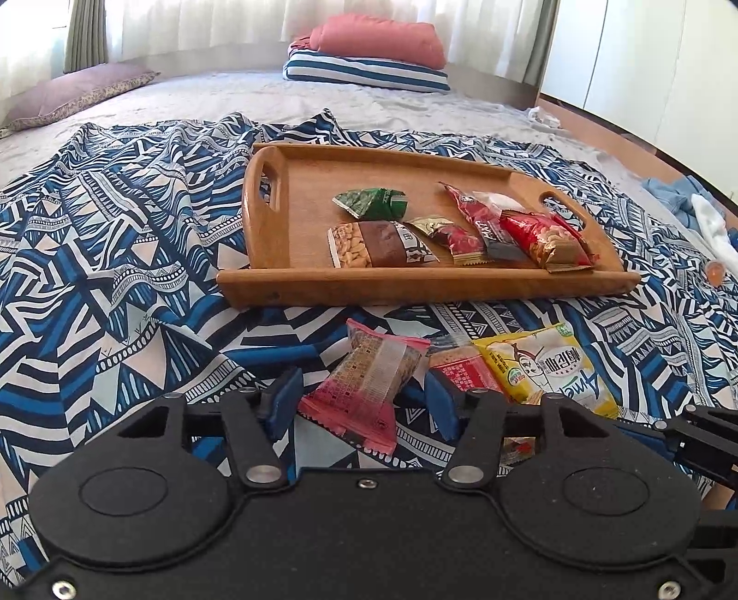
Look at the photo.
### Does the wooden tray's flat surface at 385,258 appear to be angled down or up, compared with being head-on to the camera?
up

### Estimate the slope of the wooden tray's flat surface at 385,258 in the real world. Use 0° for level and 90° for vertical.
4 degrees

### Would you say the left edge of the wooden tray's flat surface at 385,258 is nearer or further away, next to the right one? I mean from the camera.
nearer

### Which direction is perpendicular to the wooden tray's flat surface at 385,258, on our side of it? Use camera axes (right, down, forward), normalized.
(0.14, -0.78, -0.61)

